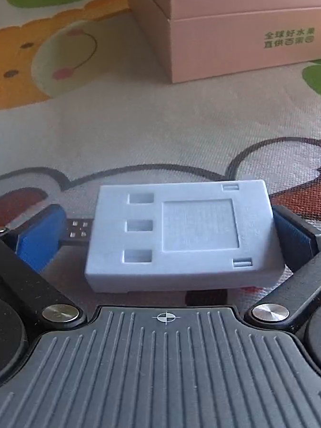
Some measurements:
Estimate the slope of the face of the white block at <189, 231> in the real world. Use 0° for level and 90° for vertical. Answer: 3°.
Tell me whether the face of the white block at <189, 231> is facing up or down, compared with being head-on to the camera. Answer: Up.
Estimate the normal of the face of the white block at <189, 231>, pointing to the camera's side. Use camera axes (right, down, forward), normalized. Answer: x=-0.01, y=-0.59, z=-0.81
